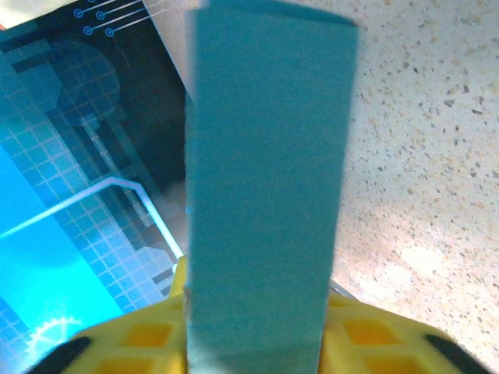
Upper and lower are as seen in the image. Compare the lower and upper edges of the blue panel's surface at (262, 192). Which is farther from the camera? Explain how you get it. Normal (right, down, forward): x=0.20, y=0.24, z=-0.95
Result: lower
